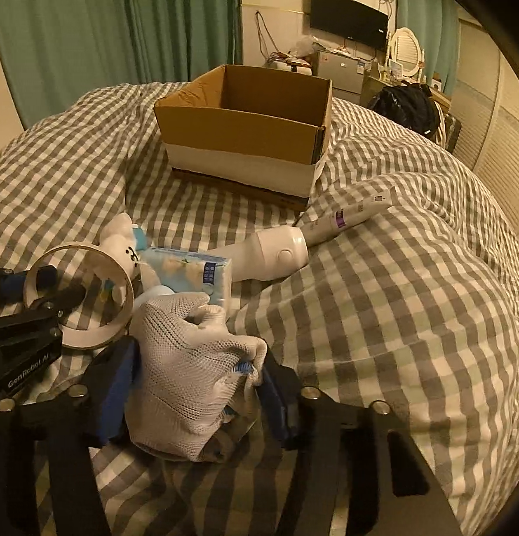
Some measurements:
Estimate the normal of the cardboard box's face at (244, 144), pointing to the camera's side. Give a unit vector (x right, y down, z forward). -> (-0.35, 0.76, -0.54)
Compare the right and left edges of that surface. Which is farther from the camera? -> The left edge
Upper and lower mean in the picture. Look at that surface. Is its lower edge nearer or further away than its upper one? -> Further away
